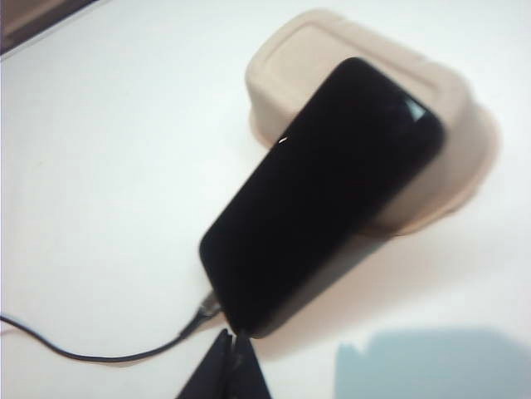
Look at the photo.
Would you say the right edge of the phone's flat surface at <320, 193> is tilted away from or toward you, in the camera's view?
Toward.
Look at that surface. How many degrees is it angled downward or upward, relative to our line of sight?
10° up.
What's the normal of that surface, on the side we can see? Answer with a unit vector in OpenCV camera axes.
x=-0.60, y=-0.14, z=-0.79
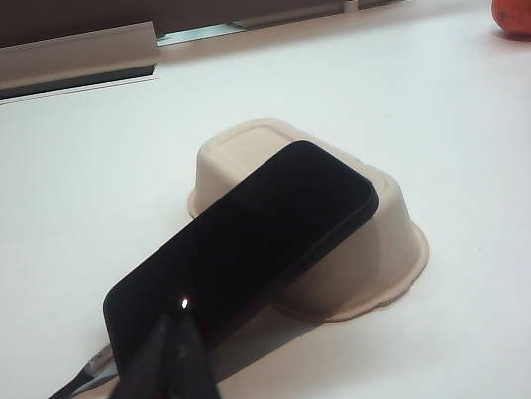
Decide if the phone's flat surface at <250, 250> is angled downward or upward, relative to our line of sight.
Up.
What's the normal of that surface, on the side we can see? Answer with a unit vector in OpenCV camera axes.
x=-0.37, y=-0.58, z=-0.73
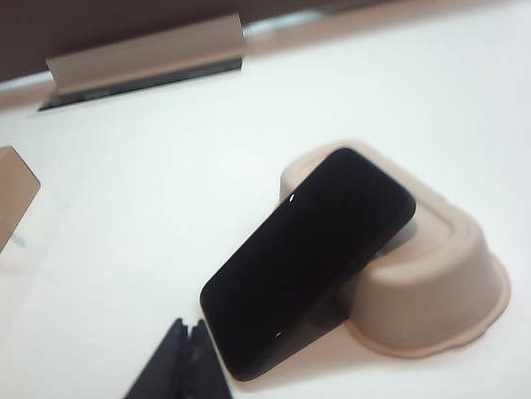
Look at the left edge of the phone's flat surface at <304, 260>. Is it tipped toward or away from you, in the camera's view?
Away.
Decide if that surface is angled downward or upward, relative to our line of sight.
Up.
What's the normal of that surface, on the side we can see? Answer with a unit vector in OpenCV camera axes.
x=-0.57, y=-0.48, z=-0.67
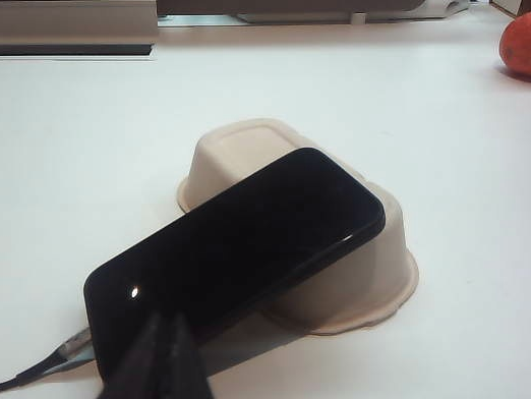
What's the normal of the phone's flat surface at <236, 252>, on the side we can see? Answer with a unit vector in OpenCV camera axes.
x=-0.23, y=-0.63, z=-0.74
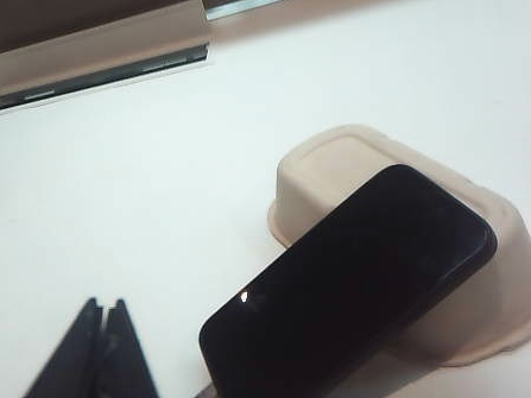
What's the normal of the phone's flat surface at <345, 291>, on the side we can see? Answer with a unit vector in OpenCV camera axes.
x=-0.48, y=-0.53, z=-0.70
